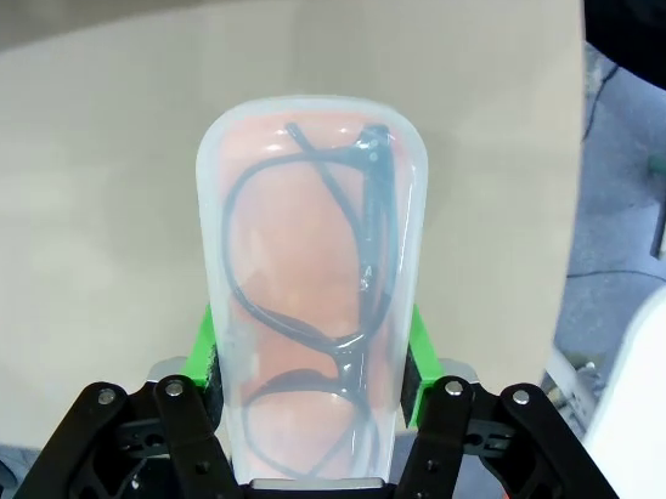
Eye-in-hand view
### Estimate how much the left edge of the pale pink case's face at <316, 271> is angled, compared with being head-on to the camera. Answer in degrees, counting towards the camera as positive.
1

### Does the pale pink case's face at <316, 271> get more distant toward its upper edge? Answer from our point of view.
No.

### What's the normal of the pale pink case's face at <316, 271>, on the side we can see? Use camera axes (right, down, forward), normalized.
x=0.06, y=0.27, z=-0.96

